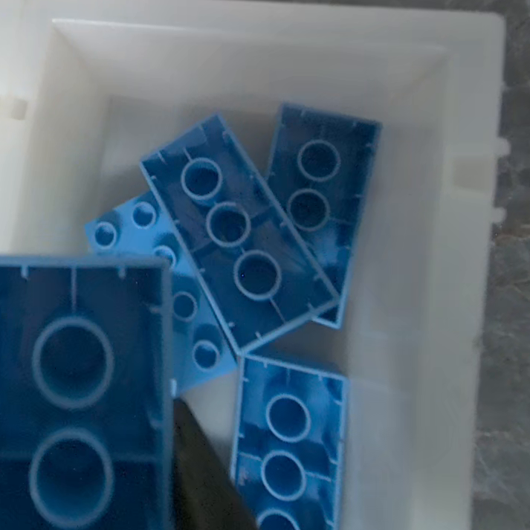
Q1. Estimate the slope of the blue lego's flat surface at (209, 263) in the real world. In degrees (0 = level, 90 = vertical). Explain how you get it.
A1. Normal (right, down, forward): [0.14, 0.03, -0.99]
Up: [0.03, 0.04, -1.00]
Result: 6 degrees.

